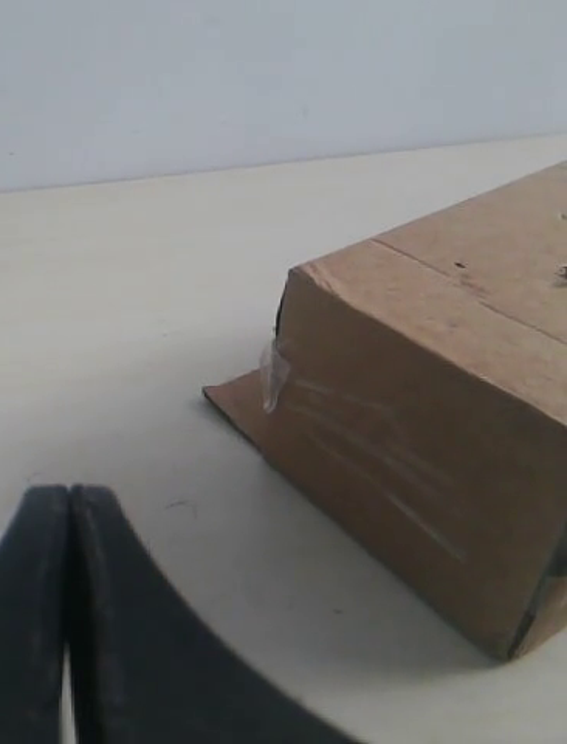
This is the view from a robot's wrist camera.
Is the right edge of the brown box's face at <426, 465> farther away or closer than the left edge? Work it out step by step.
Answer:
Normal (right, down, forward): x=-0.70, y=0.34, z=-0.63
Result: Closer
